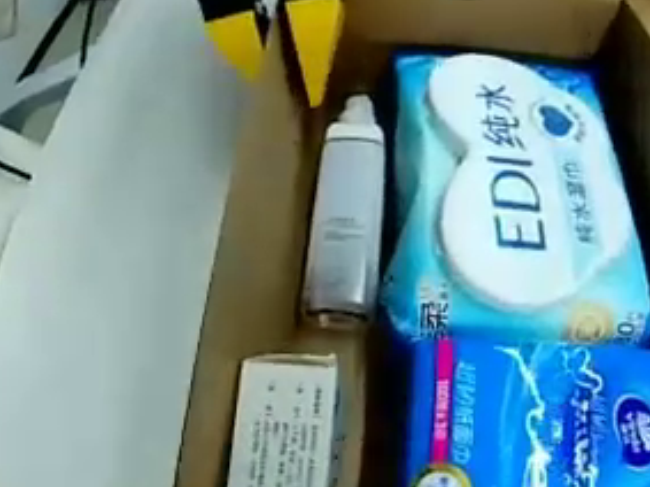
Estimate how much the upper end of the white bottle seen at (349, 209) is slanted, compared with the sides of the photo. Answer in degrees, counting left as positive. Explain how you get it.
Ends: upper (358, 94); lower (336, 324)
Result: -5
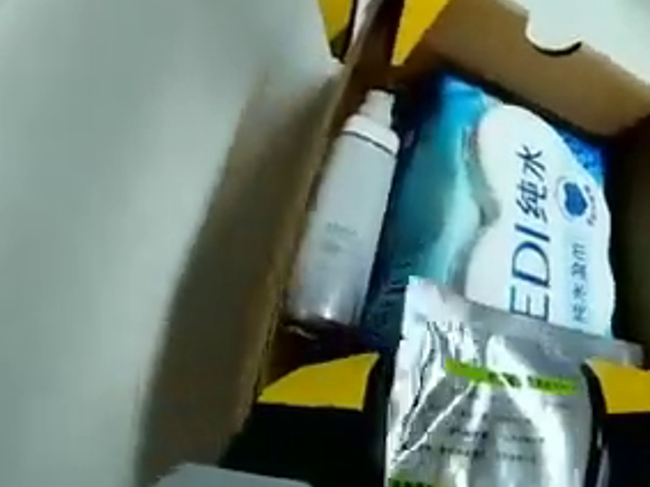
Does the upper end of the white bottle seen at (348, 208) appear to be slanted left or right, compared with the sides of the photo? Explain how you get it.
Ends: upper (382, 90); lower (319, 326)
Result: right
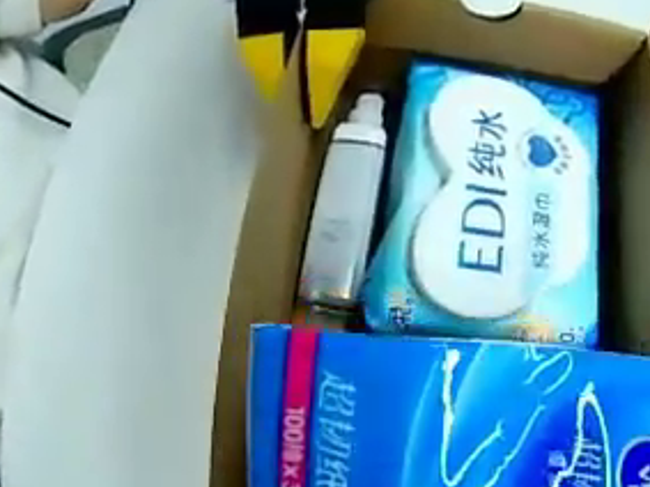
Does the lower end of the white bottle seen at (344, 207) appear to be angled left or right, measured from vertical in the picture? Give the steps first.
Ends: lower (323, 324); upper (370, 91)
Result: left
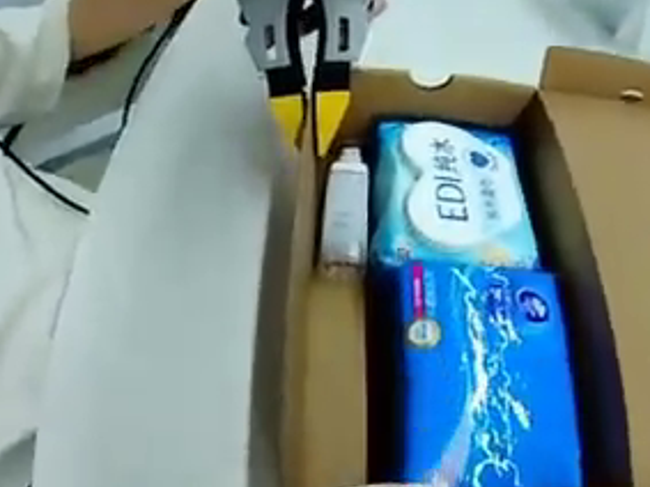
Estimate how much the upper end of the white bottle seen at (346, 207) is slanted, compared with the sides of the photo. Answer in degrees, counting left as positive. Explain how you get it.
Ends: upper (349, 147); lower (343, 266)
Result: -3
